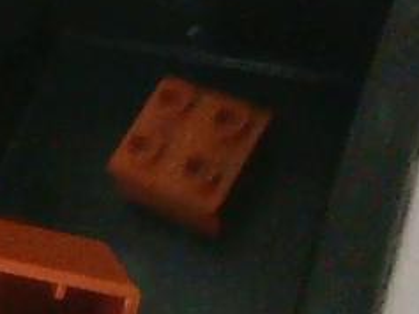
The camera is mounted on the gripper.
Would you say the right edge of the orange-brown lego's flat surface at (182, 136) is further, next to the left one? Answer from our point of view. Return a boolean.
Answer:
False
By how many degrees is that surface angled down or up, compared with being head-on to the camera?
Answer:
Up by 21°.
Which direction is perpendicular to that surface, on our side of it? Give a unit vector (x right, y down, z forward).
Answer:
x=-0.14, y=-0.33, z=-0.93
